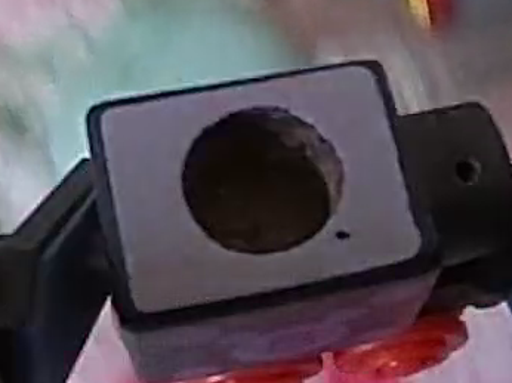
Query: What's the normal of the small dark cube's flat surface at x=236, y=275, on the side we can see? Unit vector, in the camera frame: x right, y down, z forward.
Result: x=0.04, y=-0.31, z=-0.95
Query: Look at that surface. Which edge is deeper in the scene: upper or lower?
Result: the upper edge
